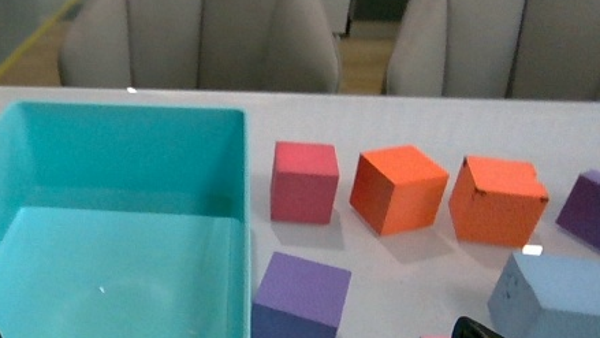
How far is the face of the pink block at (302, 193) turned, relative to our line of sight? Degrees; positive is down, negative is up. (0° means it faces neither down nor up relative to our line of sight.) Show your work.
Normal (right, down, forward): (0.03, 0.55, -0.83)
Result: 36
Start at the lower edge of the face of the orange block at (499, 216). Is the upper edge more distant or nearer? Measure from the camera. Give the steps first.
Normal (right, down, forward): (-0.07, 0.53, -0.85)
Result: nearer
